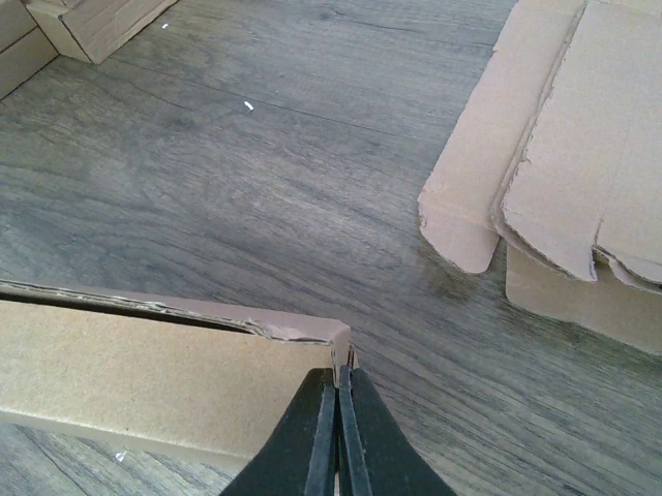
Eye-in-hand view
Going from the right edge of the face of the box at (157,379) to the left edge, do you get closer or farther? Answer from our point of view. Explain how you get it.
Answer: Normal (right, down, forward): x=-0.17, y=-0.47, z=-0.86
Result: farther
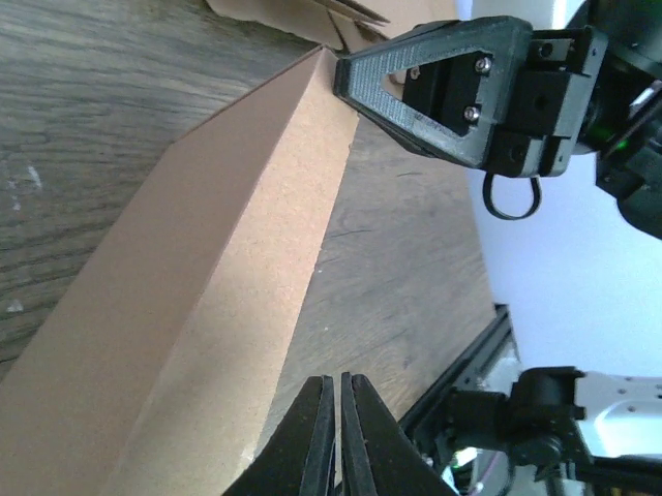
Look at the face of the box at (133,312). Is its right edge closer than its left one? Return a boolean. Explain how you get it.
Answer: Normal (right, down, forward): x=-0.59, y=-0.57, z=-0.57
Result: true
